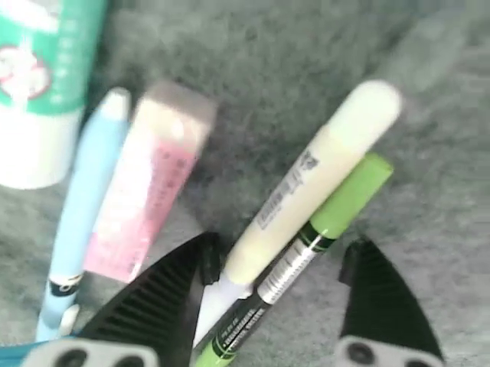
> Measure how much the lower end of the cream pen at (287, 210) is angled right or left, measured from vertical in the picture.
Left by 38°
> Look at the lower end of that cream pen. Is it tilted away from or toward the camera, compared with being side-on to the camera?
Away
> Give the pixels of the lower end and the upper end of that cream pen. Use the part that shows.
(188, 339) and (387, 82)
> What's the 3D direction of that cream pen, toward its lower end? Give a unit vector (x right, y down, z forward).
x=-0.45, y=0.71, z=0.54
